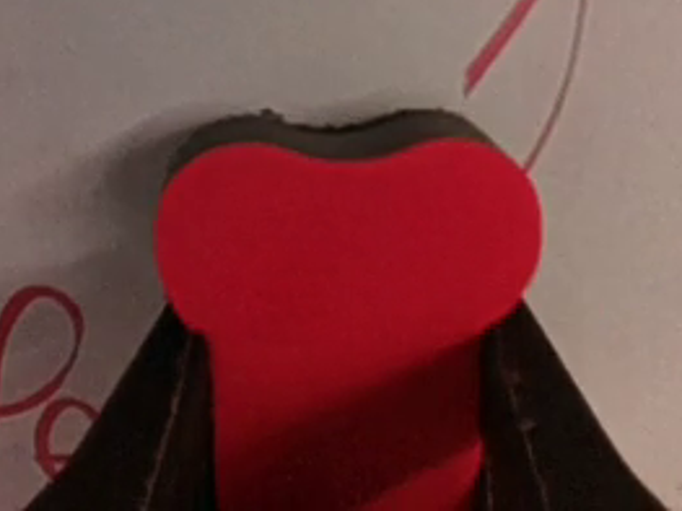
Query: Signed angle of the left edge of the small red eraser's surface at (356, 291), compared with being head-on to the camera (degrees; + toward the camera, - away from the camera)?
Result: 6
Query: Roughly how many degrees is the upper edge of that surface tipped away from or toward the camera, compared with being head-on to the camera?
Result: 21 degrees toward the camera
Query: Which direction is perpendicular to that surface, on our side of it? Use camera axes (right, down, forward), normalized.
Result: [0.08, 0.31, -0.95]
